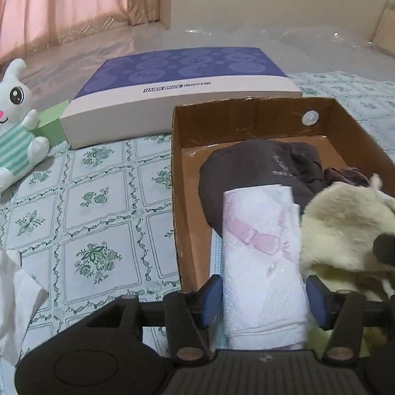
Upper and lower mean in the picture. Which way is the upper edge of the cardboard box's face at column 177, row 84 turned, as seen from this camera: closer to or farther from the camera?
Farther from the camera
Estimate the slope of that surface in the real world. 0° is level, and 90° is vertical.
1°
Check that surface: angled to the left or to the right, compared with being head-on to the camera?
To the left
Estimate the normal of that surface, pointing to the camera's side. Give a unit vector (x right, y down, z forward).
x=-0.08, y=-0.67, z=-0.74
